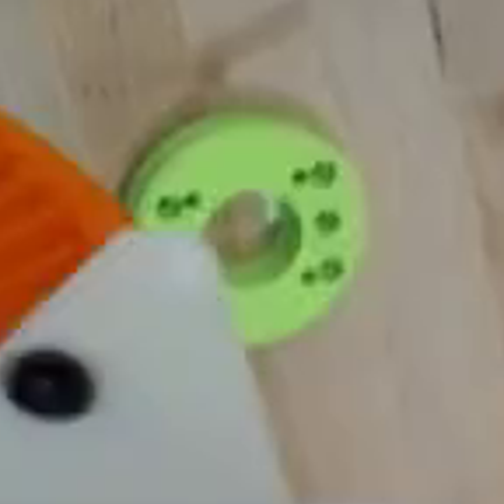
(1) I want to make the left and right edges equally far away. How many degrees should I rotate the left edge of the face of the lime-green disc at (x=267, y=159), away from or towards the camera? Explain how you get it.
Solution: Normal (right, down, forward): x=0.37, y=0.40, z=-0.84
Result: turn it 24° away from the camera
